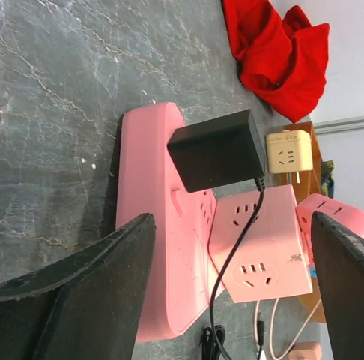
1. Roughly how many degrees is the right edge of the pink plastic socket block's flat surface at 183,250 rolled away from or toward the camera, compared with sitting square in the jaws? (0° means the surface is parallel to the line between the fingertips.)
away from the camera by 72 degrees
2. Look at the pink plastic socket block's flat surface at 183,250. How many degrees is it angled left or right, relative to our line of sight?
right by 65 degrees
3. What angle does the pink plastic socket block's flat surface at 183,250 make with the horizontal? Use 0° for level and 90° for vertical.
11 degrees
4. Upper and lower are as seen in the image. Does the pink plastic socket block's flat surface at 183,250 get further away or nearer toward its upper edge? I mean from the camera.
further away
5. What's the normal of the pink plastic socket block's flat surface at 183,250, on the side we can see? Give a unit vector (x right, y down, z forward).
x=0.90, y=-0.20, z=-0.40
